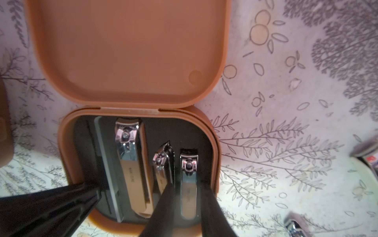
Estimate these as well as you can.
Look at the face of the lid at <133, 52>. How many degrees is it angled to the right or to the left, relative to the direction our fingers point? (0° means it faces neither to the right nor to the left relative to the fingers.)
0°
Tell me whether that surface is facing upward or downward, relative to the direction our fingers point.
Upward
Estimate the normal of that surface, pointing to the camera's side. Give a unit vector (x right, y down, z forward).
(0.00, 0.27, -0.96)
